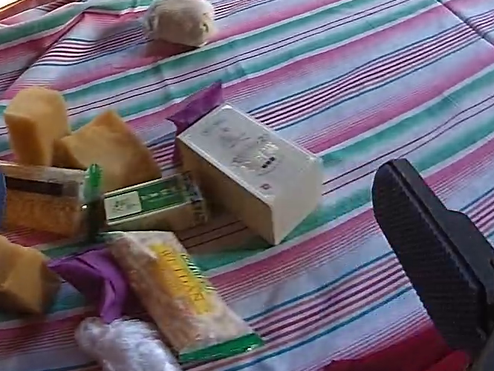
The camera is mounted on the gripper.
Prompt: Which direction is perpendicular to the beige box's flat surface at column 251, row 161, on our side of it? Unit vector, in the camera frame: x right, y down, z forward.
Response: x=-0.10, y=-0.59, z=-0.80

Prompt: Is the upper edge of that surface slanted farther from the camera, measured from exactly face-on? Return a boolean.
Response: True

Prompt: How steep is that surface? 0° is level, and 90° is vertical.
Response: 2°.

